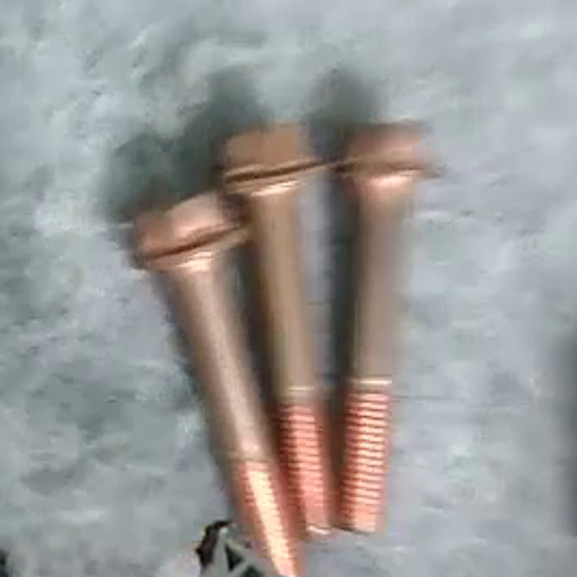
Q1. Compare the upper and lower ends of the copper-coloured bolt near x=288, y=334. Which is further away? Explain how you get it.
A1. Ends: upper x=262, y=128; lower x=315, y=533
Axis, lower to upper (right, down, forward): x=-0.14, y=-0.98, z=-0.16
Result: The lower end

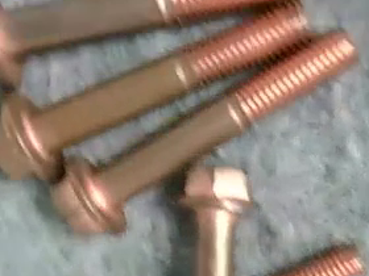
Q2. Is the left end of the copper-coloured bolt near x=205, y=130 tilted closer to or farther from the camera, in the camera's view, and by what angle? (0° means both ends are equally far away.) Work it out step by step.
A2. Ends: left x=63, y=218; right x=351, y=39
Axis, right to left (right, down, forward): x=-0.84, y=0.52, z=0.15
Result: Farther from the camera by 7 degrees

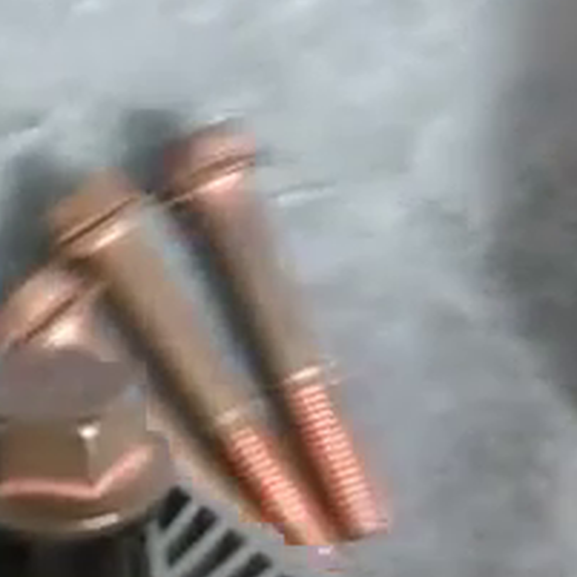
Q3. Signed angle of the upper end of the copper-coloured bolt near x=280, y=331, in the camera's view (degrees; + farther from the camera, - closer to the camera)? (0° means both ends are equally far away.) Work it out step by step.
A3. Ends: upper x=195, y=132; lower x=367, y=535
Axis, lower to upper (right, down, forward): x=-0.39, y=-0.92, z=0.09
Result: 4

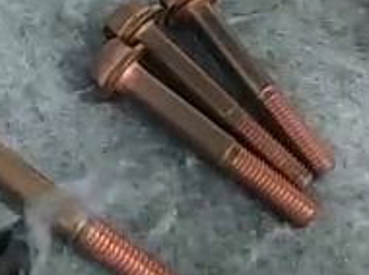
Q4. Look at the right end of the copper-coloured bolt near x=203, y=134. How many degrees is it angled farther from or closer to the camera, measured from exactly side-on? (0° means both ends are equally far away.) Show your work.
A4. Ends: right x=312, y=219; left x=98, y=52
Axis, left to right (right, down, forward): x=0.78, y=0.62, z=-0.05
Result: Closer to the camera by 2 degrees

